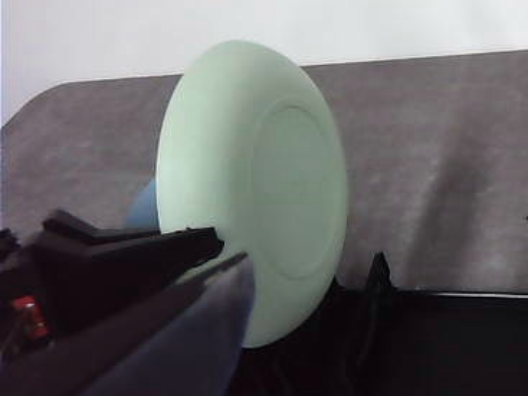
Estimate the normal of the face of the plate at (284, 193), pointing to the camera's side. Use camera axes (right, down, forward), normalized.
x=0.82, y=0.00, z=-0.57
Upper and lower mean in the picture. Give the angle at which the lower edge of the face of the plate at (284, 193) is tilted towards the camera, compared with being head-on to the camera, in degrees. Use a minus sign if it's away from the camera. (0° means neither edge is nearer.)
0
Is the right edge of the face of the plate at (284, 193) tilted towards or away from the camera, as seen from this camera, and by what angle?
away by 57°
